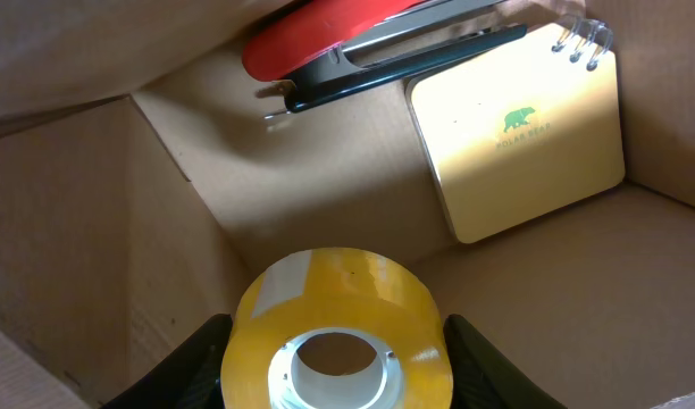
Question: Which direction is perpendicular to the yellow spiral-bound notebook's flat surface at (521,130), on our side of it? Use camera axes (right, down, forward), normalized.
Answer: [0.09, 0.44, -0.89]

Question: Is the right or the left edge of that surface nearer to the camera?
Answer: The left edge.

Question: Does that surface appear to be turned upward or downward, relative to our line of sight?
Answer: Downward.

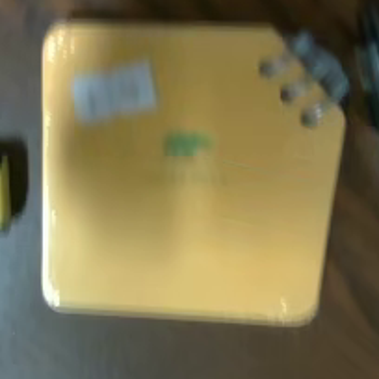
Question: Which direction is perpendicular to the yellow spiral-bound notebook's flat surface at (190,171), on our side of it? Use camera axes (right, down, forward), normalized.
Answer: [0.06, 0.23, -0.97]

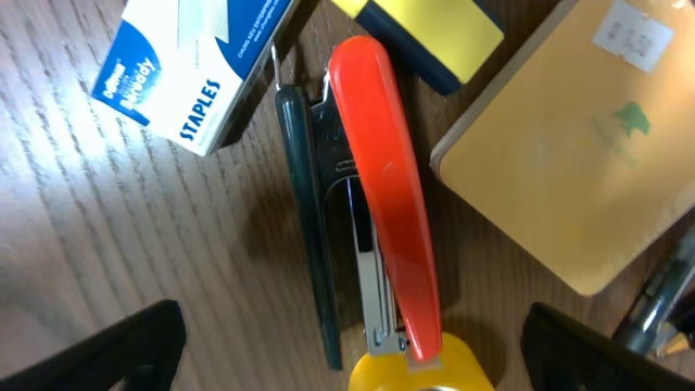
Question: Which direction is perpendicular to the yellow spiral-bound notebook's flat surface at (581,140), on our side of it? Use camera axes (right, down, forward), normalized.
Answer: [0.06, 0.34, -0.94]

